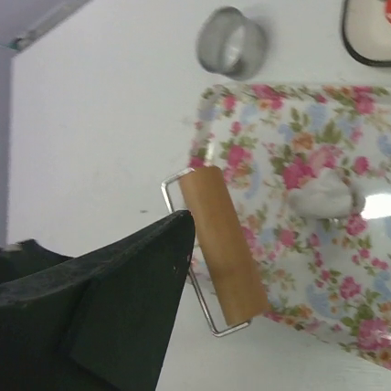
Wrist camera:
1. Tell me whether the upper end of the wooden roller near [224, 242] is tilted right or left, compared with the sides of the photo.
Left.
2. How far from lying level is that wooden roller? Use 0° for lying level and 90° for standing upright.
8°.
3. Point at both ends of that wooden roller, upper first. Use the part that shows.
[197, 168] and [252, 318]
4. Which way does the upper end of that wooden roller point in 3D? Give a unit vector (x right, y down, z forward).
(-0.32, -0.92, 0.23)
